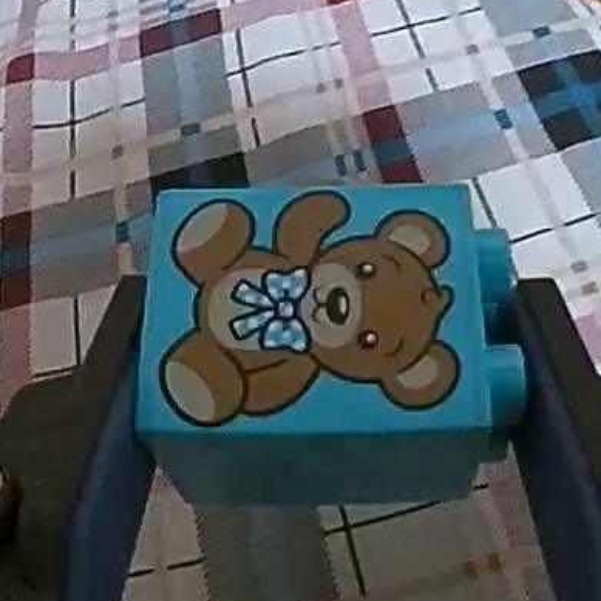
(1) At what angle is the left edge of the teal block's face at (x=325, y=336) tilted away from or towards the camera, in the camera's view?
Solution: away by 2 degrees
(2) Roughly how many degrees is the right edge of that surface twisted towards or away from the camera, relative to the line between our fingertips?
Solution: towards by 2 degrees
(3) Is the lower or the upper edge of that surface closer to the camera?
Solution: lower
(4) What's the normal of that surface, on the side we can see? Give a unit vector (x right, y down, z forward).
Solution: [-0.05, -0.42, -0.91]
